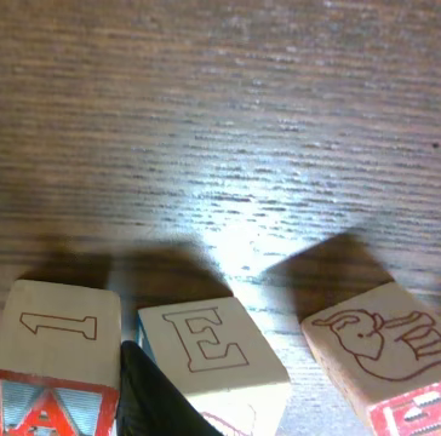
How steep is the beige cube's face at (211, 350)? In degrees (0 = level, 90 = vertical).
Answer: 85°
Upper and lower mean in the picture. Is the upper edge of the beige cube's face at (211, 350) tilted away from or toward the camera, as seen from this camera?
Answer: away
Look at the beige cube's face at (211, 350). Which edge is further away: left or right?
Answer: right
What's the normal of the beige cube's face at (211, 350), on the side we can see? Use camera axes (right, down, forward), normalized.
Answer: [0.17, -0.89, -0.43]
